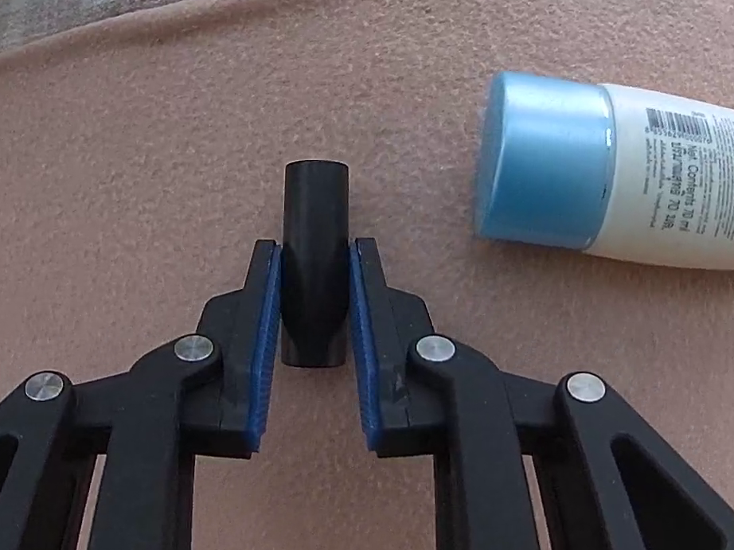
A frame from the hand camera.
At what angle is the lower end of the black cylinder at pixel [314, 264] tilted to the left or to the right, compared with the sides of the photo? 1 degree to the left
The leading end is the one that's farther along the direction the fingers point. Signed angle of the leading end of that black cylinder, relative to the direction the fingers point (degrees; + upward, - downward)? 56
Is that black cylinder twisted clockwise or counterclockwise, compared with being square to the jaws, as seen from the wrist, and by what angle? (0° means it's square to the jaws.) 1 degree clockwise
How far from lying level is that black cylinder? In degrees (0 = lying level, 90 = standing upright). 0 degrees
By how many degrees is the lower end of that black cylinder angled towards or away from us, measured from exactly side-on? 4 degrees towards us
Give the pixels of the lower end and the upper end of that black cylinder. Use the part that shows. [313, 367] and [315, 160]
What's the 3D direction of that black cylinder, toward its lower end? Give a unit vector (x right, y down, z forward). [0.01, 1.00, -0.04]
